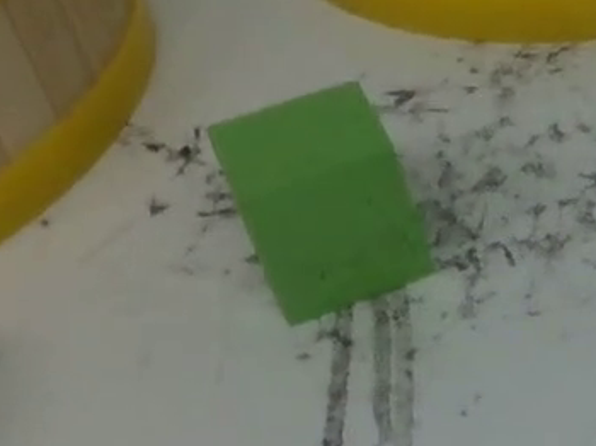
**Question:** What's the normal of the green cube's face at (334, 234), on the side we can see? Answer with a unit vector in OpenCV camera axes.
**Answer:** [0.14, 0.48, -0.87]

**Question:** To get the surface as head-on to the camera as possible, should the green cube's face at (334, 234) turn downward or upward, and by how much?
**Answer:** turn it 29° up

